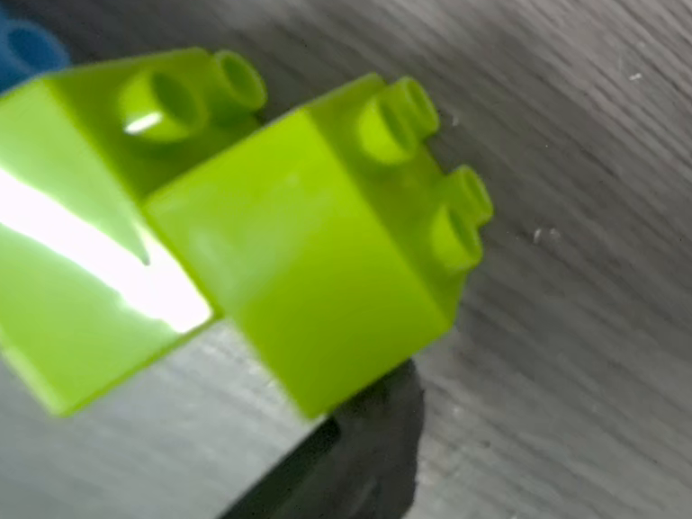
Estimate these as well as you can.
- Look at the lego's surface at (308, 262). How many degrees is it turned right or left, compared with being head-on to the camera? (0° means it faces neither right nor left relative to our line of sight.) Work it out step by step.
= Normal (right, down, forward): (-0.27, 0.35, -0.90)
Result: 19 degrees left
